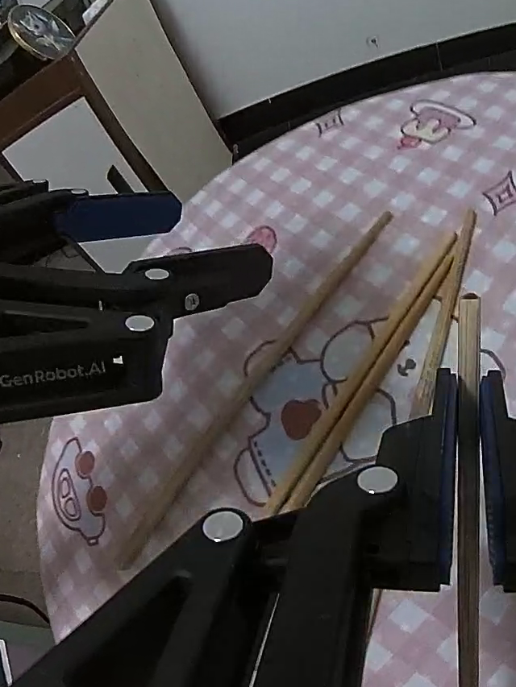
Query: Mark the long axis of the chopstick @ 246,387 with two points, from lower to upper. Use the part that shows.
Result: 116,565 and 391,213
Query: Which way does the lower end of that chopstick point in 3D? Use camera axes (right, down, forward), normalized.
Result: (-0.64, 0.76, -0.07)
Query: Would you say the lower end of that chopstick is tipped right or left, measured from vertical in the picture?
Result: Left
